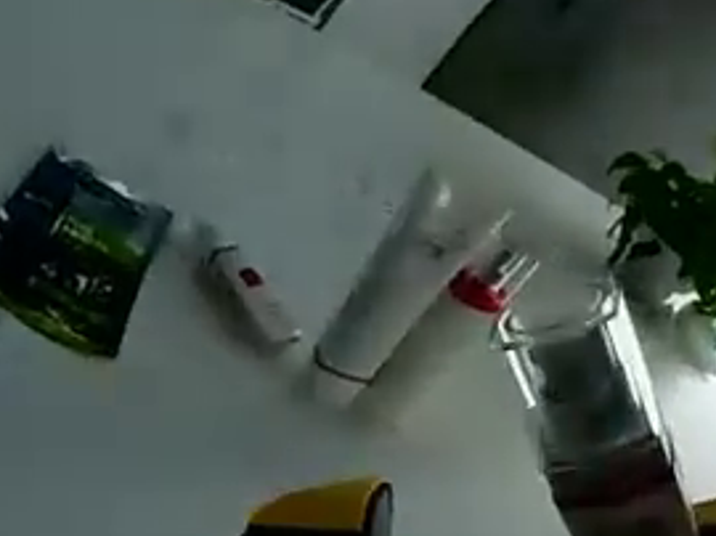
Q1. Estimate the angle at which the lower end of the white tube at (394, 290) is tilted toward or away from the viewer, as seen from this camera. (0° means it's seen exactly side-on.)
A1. 29° away from the viewer.

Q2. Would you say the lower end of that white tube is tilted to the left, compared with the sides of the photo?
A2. Yes.

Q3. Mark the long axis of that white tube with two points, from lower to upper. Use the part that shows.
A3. (318, 397) and (474, 187)

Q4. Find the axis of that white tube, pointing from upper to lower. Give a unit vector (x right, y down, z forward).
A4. (-0.52, 0.72, 0.47)

